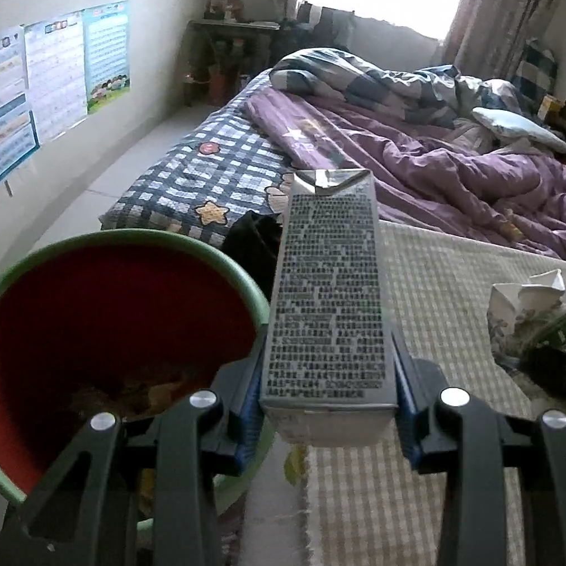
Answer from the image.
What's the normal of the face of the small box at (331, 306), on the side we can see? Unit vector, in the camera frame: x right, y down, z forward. (-0.17, -0.60, -0.79)
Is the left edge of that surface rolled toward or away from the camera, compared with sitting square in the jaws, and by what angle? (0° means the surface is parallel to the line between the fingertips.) away from the camera by 4°
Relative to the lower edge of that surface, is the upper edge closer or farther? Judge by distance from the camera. farther
